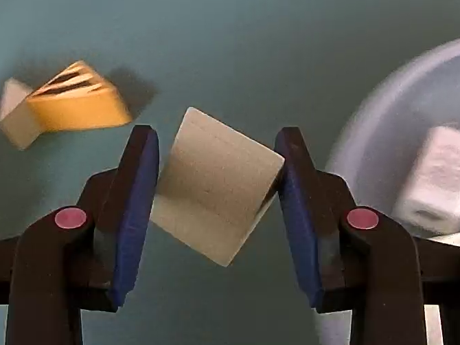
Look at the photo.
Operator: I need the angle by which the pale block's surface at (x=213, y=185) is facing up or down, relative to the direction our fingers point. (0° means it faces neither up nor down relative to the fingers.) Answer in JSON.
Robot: {"direction": "up", "degrees": 26}
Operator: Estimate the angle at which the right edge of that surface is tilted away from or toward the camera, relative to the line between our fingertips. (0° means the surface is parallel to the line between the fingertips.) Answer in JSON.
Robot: {"direction": "toward", "degrees": 18}
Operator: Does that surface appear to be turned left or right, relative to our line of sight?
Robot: Left
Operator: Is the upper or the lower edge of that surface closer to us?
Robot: The upper edge
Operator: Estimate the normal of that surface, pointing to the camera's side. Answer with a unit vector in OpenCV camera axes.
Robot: [-0.28, 0.14, -0.95]
